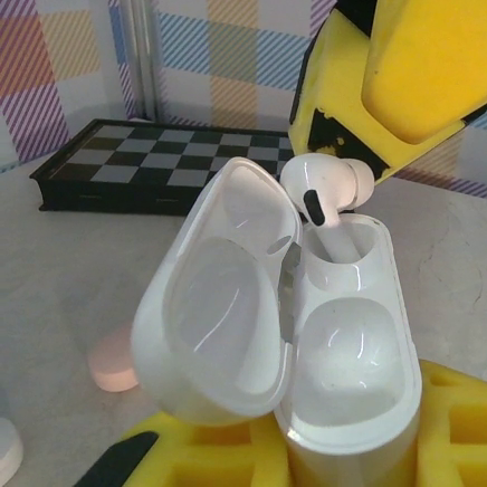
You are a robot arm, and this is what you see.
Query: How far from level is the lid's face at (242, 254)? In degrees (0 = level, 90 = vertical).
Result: 42°
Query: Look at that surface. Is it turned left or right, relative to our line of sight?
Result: right
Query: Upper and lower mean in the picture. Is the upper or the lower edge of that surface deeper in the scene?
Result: upper
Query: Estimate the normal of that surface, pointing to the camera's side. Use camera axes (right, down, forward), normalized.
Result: [0.66, -0.57, -0.49]
